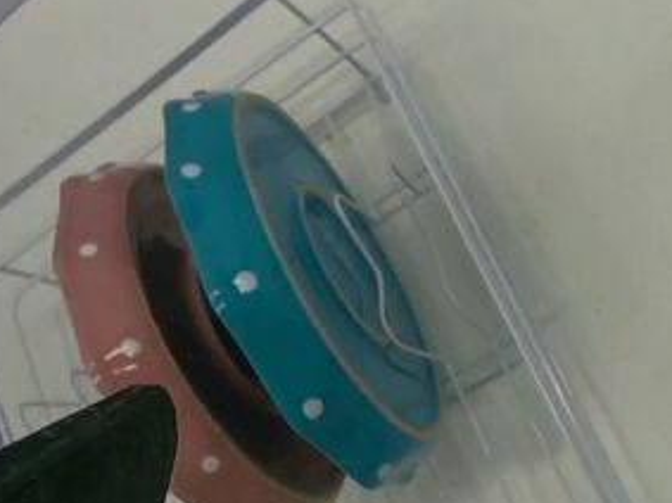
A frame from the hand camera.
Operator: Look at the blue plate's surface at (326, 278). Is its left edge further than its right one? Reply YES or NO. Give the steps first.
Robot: Normal (right, down, forward): (0.84, -0.47, -0.26)
Result: NO
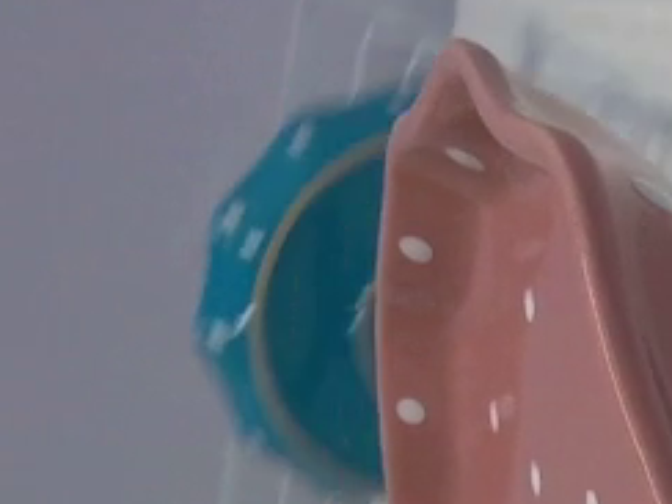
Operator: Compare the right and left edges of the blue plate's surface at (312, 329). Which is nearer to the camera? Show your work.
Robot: Normal (right, down, forward): (0.36, 0.21, -0.91)
Result: the left edge
